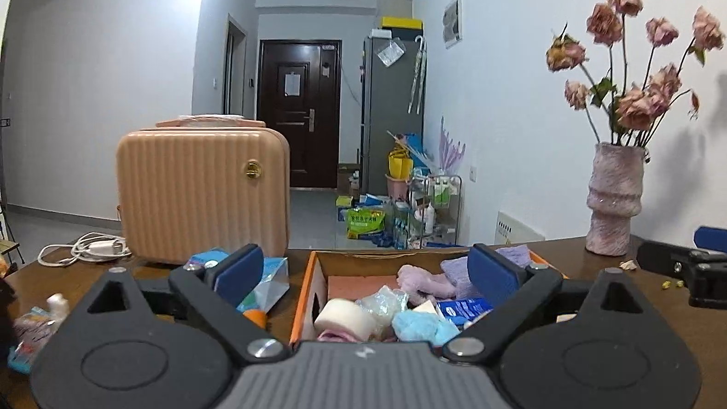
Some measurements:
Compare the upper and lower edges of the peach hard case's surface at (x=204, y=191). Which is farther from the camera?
The lower edge.

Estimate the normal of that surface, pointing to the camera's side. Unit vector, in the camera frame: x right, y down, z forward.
(0.13, 0.22, -0.97)

